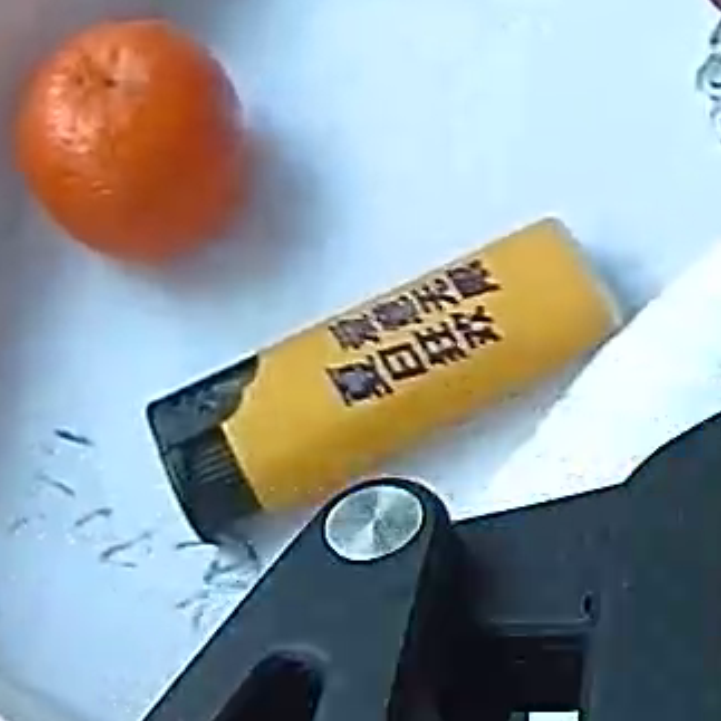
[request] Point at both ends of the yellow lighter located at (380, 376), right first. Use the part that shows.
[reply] (594, 264) and (168, 484)
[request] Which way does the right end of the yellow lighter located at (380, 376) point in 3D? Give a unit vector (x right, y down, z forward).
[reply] (0.89, -0.46, 0.05)
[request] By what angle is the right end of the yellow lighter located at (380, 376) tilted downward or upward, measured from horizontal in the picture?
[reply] 27° upward
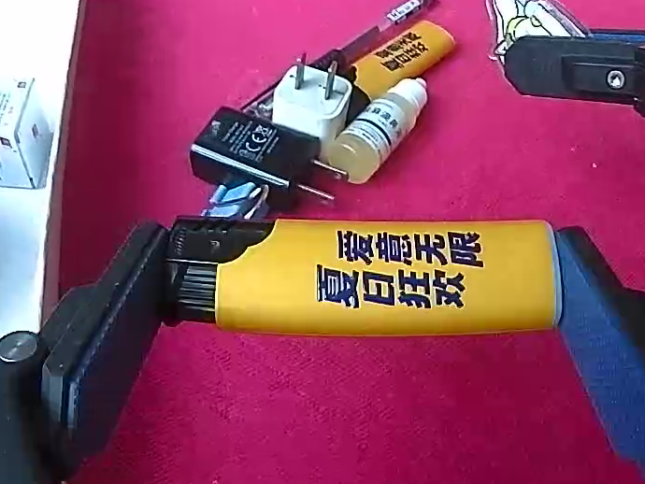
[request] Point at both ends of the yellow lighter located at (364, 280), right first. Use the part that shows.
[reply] (561, 276) and (167, 269)
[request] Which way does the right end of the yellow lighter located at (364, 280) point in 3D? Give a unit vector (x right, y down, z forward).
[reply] (1.00, 0.03, -0.07)
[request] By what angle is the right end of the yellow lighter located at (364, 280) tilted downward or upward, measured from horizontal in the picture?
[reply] 1° downward
